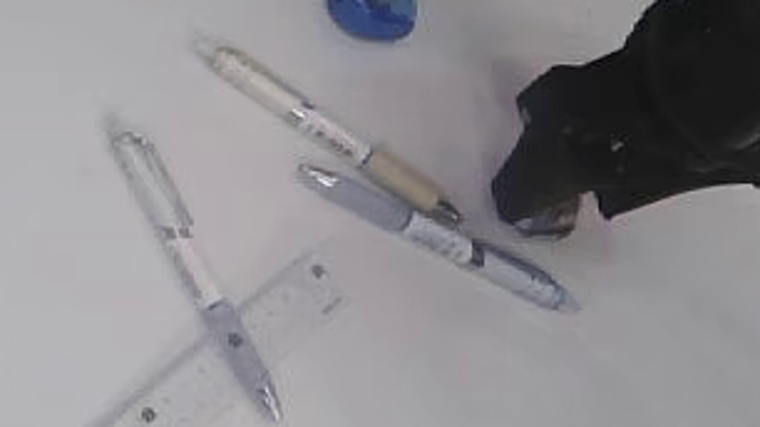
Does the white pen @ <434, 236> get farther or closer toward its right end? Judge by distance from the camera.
farther
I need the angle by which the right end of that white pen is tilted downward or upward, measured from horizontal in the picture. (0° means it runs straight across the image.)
downward by 26°
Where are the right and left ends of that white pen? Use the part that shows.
<577, 306> and <299, 170>
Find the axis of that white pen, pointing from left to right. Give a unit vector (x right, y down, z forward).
(0.84, 0.43, 0.33)
